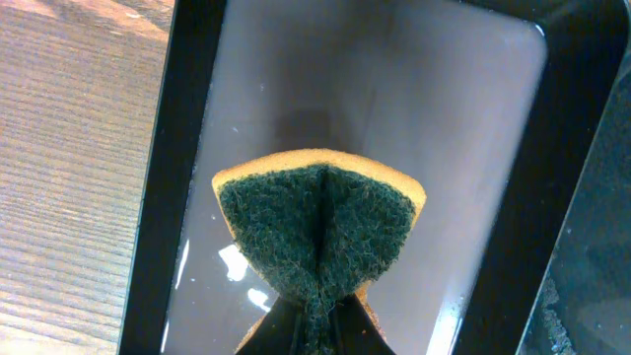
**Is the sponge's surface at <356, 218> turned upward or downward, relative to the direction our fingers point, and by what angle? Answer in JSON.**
{"direction": "up", "degrees": 35}

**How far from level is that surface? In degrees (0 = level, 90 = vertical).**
17 degrees

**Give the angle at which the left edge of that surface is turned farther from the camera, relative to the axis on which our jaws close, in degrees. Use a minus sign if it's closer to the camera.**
2

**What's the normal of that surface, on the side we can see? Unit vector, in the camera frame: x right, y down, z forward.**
(-0.04, -0.15, -0.99)

